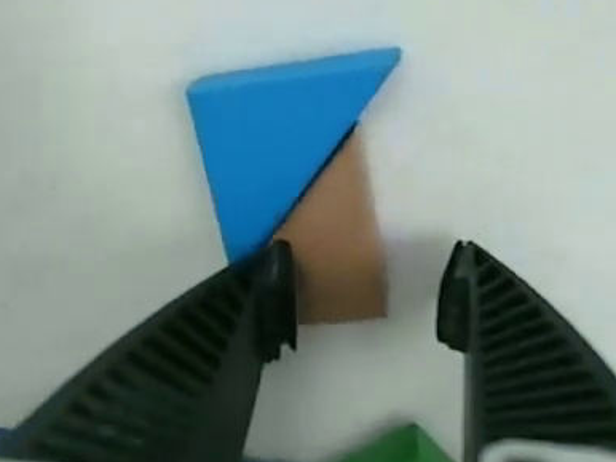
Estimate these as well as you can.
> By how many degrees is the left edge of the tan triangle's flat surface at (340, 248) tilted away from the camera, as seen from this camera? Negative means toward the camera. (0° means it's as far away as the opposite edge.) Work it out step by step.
Normal (right, down, forward): (-0.04, 0.45, -0.89)
Result: 0
